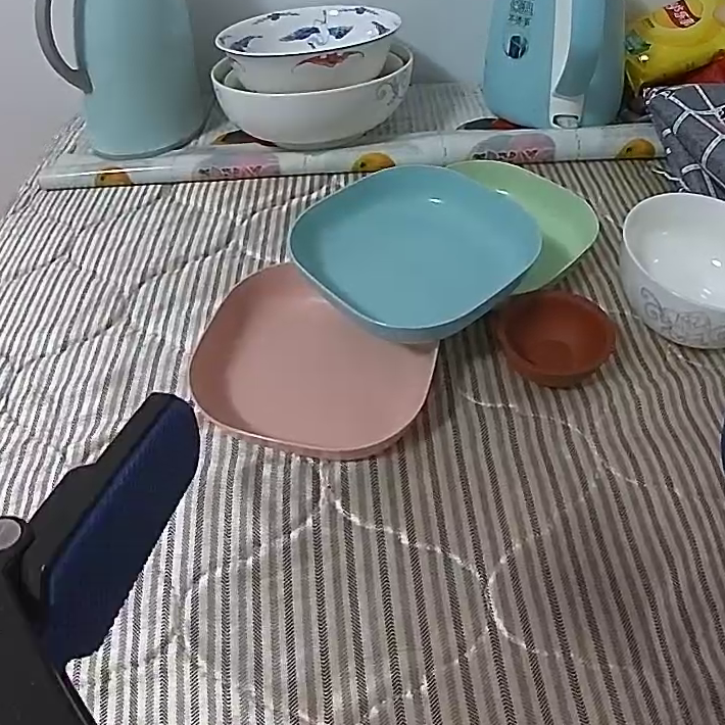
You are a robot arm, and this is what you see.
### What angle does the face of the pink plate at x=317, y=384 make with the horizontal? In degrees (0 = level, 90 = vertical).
4°

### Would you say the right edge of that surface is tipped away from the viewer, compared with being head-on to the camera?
no

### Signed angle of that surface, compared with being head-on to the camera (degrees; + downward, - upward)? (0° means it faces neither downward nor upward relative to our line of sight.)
-37

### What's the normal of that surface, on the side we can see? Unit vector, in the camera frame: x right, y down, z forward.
x=-0.13, y=-0.62, z=-0.77

